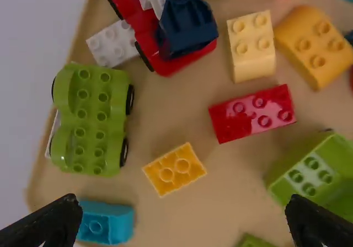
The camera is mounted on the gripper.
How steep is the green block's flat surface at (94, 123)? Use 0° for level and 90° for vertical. 12°
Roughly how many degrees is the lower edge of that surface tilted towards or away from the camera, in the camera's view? 9° away
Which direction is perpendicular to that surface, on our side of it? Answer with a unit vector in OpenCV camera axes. x=0.07, y=0.16, z=-0.99
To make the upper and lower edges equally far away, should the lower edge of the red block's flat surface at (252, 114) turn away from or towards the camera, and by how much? turn it 3° towards the camera
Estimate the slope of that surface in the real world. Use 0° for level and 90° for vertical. 4°
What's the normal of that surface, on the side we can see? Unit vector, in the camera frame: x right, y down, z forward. x=-0.16, y=0.10, z=-0.98
